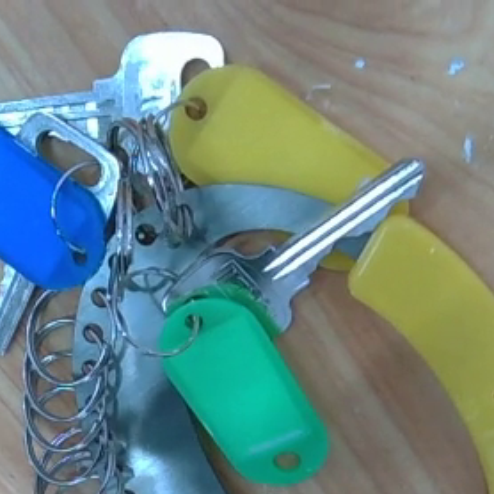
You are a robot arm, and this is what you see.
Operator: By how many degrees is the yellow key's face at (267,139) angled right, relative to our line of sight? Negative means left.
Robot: -1
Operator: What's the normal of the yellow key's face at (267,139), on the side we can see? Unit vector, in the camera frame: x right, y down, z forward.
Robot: x=-0.04, y=0.12, z=-0.99
